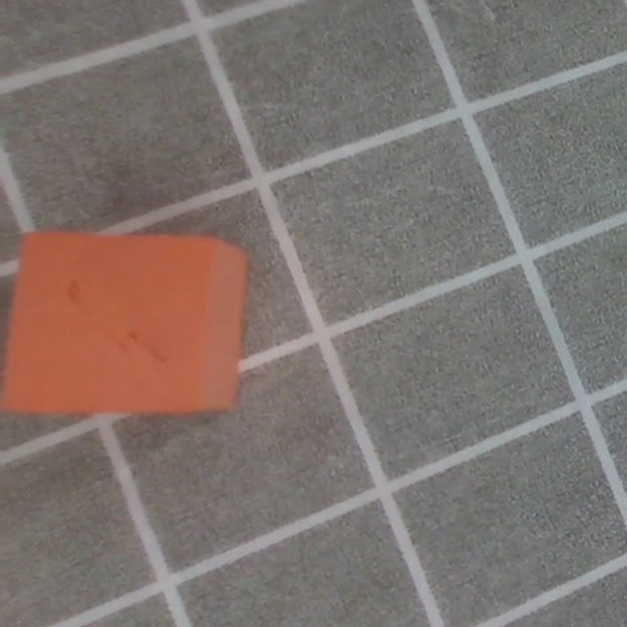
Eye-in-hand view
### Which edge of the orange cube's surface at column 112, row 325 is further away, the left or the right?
The left edge

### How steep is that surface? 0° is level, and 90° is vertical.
0°

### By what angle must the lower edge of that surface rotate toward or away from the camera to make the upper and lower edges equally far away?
Turn it 2° away from the camera

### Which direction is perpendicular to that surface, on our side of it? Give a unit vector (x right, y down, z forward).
[-0.16, -0.04, -0.99]

